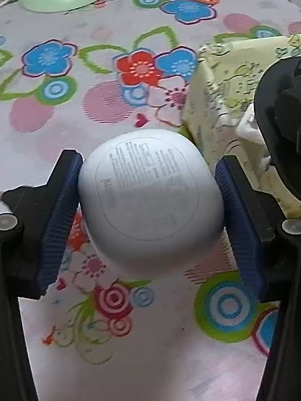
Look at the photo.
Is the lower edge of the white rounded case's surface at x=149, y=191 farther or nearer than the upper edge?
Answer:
nearer
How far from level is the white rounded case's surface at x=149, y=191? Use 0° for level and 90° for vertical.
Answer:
5°
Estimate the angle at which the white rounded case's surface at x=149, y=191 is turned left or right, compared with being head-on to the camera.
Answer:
left by 4°
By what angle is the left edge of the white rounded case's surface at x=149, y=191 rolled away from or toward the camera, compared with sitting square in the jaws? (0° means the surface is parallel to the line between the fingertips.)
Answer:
away from the camera by 5°
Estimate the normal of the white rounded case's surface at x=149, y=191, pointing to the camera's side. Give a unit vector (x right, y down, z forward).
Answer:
[-0.06, -0.39, -0.92]
